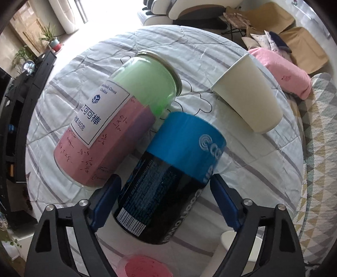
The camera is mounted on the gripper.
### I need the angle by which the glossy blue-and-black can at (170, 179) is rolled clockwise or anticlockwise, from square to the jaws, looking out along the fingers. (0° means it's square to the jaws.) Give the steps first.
Ends: upper (202, 119); lower (133, 237)
Axis, lower to upper (right, down, forward): x=0.49, y=-0.84, z=0.23
Fingers: x=-0.04, y=-0.25, z=0.97
Result: Clockwise by 33°

